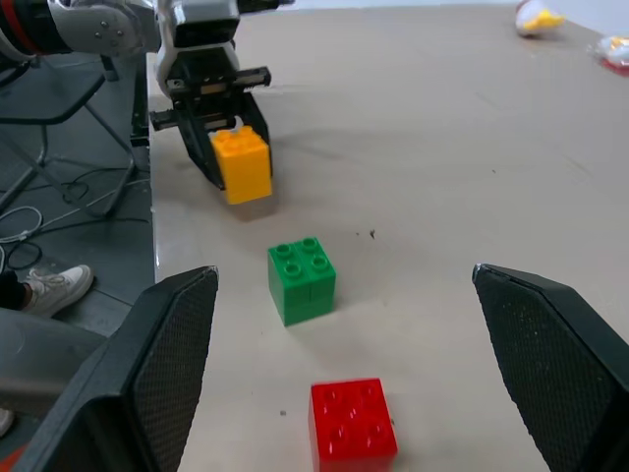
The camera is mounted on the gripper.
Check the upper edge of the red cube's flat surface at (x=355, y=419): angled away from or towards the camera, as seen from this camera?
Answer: Away from the camera.
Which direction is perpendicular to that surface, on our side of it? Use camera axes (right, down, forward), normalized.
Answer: (0.02, -0.68, -0.73)
